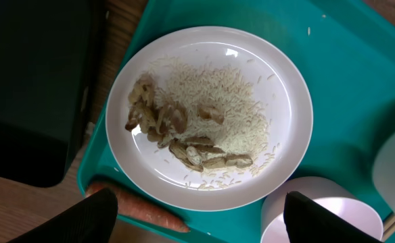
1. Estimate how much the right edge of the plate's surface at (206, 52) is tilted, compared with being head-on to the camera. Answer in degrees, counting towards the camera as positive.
-2
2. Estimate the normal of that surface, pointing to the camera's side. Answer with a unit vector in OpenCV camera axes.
x=0.00, y=0.42, z=-0.91
